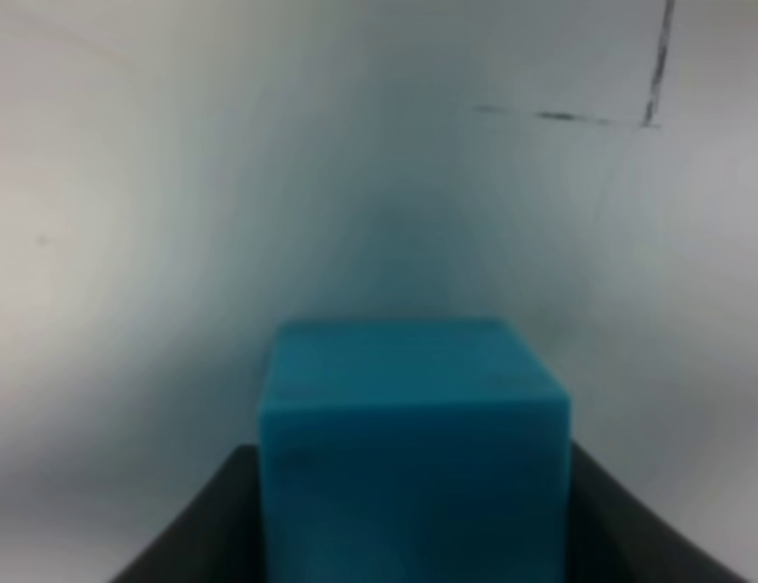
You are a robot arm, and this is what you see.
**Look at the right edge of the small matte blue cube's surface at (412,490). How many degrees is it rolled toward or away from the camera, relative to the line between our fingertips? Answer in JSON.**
{"direction": "away", "degrees": 1}

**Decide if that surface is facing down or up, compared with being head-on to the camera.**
down

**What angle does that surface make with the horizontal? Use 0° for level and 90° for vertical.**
10°

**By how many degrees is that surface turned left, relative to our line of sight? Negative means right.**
-6

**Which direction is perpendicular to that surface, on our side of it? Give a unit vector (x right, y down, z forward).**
[0.06, 0.17, -0.98]

